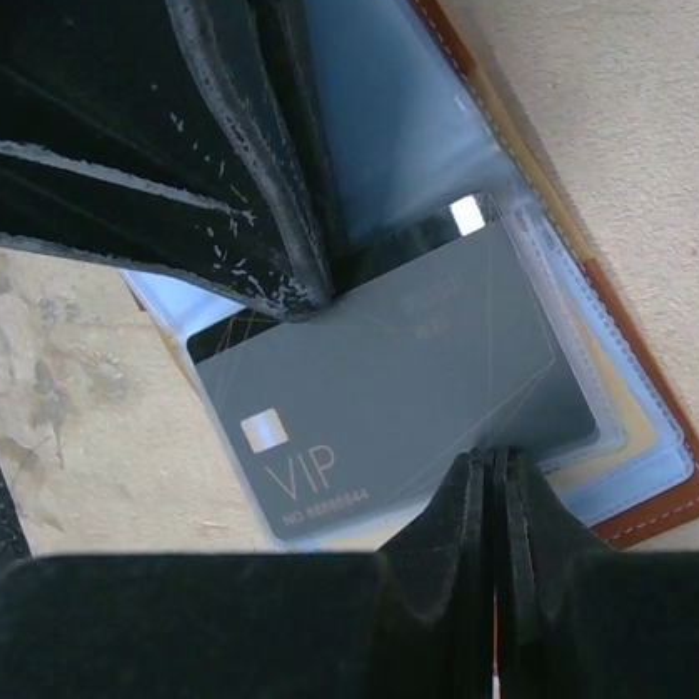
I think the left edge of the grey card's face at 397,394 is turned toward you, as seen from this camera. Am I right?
no
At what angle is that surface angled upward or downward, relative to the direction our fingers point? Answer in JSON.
{"direction": "up", "degrees": 36}
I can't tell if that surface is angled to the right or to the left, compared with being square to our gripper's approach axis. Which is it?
left
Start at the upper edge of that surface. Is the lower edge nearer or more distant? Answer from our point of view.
more distant
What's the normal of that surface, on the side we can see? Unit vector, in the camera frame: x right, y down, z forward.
x=-0.43, y=0.23, z=-0.87
